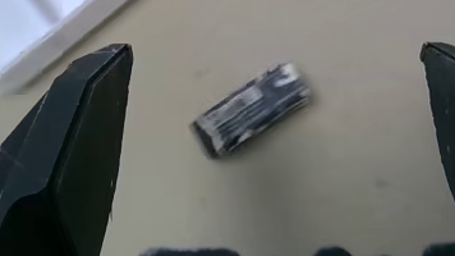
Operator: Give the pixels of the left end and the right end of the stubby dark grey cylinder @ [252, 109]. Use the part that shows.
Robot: [200, 144] and [303, 76]
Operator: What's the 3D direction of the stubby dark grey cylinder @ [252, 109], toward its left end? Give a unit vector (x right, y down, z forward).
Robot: x=-0.84, y=0.54, z=0.00
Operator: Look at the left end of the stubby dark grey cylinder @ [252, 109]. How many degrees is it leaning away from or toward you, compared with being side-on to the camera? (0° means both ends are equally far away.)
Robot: toward by 4°
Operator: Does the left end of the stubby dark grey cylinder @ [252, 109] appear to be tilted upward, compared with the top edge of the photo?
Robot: no
